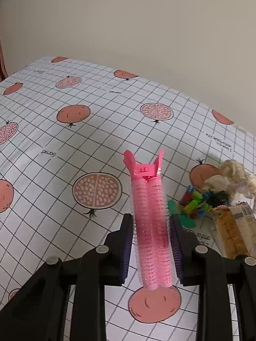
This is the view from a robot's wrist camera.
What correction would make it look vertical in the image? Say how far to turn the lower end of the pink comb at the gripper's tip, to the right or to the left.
turn it left by 5°

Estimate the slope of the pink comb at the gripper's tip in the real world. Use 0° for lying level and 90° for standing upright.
13°

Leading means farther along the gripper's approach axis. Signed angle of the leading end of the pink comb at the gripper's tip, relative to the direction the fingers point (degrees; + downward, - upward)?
-61

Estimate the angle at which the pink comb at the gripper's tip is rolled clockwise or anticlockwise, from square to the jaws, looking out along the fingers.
anticlockwise by 5°

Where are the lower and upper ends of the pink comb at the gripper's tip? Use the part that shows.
(x=156, y=289) and (x=144, y=148)

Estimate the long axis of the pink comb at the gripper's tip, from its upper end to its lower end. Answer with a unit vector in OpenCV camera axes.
[0.05, 0.96, -0.29]

